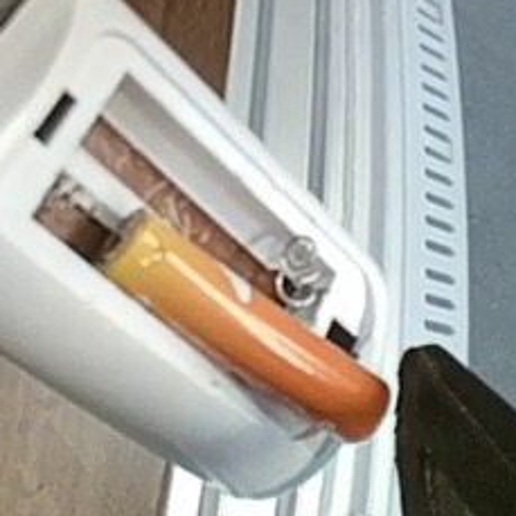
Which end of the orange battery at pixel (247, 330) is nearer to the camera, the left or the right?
The left end.
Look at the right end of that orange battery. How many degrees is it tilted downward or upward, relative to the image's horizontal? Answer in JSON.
{"direction": "down", "degrees": 36}
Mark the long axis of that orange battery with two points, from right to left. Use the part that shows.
(379, 422) and (118, 234)
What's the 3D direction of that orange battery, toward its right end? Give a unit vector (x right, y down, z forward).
x=0.73, y=0.57, z=0.36
